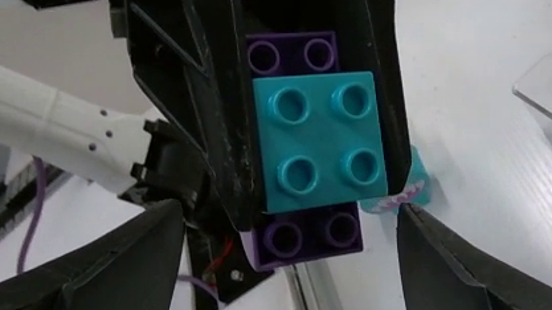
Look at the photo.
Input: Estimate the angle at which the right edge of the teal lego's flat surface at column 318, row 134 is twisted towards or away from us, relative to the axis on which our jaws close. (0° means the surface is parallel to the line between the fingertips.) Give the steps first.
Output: Normal (right, down, forward): [0.22, -0.08, -0.97]
Line between the fingertips: [1.00, 0.00, -0.07]
Result: 17 deg away.
